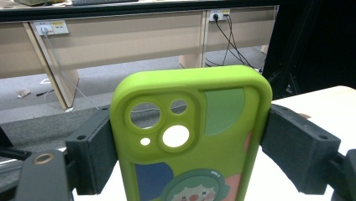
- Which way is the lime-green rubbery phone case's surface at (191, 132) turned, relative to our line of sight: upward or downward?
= down
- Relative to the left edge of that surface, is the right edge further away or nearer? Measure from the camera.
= further away
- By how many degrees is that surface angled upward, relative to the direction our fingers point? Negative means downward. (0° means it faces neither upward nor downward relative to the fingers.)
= -6
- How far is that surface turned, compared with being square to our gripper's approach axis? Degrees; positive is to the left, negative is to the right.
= -9
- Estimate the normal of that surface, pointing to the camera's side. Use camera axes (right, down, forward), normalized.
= x=0.17, y=0.40, z=-0.90
